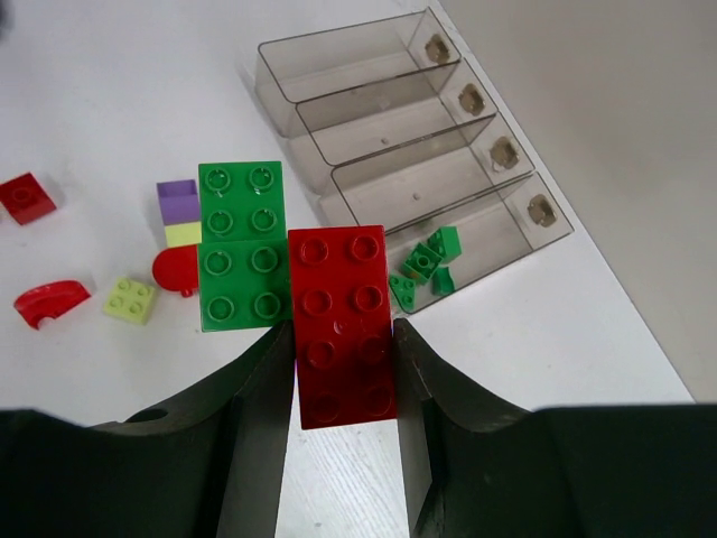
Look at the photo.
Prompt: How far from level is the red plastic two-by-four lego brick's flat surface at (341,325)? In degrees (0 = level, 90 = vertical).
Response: 16°

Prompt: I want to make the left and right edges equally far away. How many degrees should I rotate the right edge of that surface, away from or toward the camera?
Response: Turn it 5° toward the camera

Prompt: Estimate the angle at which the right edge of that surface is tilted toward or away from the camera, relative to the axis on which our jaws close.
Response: 8° away

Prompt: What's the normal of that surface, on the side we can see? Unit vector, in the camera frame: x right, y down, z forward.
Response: [0.12, -0.13, -0.98]

